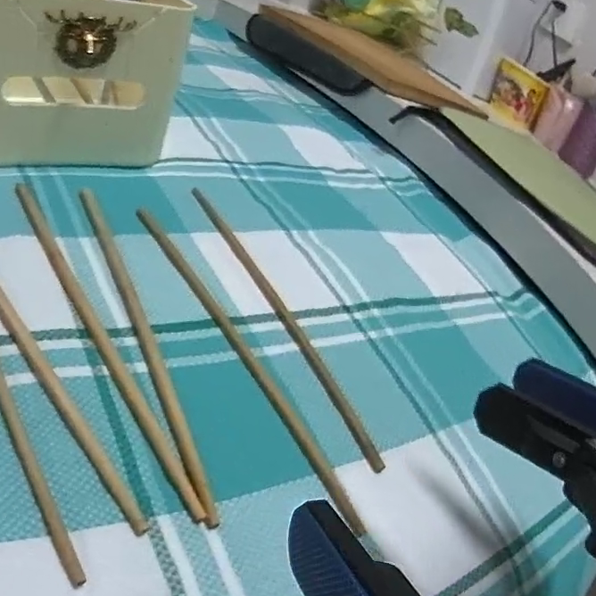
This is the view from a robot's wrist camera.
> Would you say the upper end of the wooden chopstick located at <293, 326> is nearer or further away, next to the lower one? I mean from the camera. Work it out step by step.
Ends: upper <193, 189>; lower <381, 470>
Axis, lower to upper (right, down, forward): x=-0.50, y=-0.67, z=0.55
Result: further away
